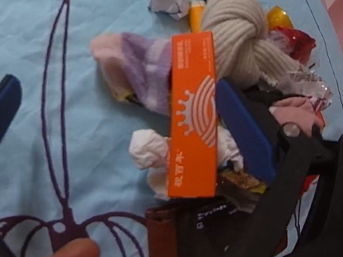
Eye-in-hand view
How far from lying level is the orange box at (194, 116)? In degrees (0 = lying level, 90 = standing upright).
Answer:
5°
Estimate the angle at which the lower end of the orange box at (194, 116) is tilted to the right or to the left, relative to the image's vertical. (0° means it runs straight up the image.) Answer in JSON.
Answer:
{"direction": "left", "degrees": 1}
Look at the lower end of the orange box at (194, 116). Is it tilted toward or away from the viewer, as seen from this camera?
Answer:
toward
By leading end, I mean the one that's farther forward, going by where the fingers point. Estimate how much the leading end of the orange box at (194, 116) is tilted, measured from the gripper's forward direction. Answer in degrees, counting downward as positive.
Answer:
-44
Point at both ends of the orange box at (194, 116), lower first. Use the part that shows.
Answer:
(189, 197) and (192, 32)
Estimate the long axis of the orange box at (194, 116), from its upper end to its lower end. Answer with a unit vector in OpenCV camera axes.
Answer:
[-0.03, 1.00, -0.09]
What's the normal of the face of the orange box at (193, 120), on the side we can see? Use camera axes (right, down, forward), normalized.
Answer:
[-0.18, -0.09, -0.98]
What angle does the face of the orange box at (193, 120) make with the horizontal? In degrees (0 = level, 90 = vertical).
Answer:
38°
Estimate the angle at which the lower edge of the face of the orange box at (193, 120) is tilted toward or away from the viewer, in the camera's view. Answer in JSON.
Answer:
{"direction": "toward", "degrees": 7}
